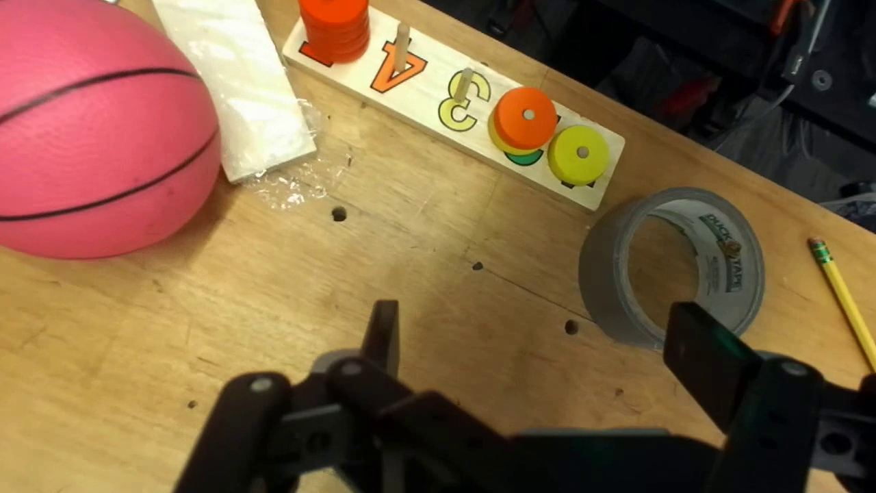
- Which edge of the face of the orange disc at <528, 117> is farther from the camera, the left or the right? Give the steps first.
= Normal (right, down, forward): [0.13, -0.06, -0.99]
Result: right
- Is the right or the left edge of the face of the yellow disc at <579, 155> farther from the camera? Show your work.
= Normal (right, down, forward): [0.14, -0.11, -0.98]
Result: right
